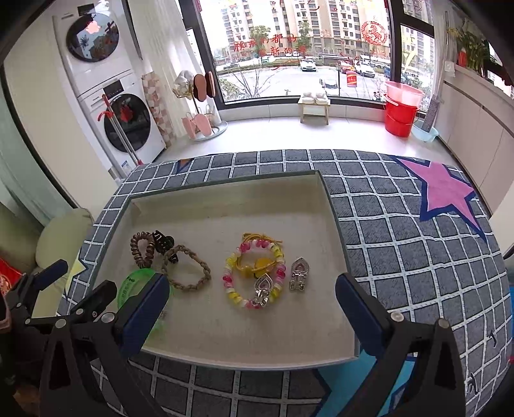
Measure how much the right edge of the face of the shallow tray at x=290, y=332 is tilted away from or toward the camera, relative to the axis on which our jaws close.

10° toward the camera

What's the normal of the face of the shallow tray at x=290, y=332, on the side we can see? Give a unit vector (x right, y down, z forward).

[-0.15, -0.66, -0.74]

